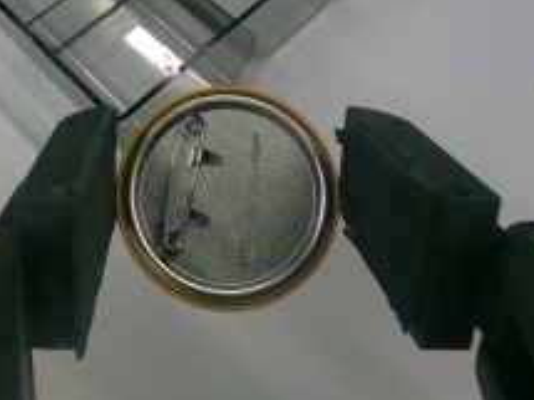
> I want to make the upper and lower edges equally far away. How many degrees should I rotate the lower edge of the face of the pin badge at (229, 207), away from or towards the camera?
Turn it 6° away from the camera
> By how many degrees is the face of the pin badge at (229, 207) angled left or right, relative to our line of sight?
5° right
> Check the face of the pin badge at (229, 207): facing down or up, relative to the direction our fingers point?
Up
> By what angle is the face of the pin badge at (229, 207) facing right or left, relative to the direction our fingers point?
1° left
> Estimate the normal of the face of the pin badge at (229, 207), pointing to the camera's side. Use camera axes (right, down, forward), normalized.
(0.15, -0.11, -0.98)
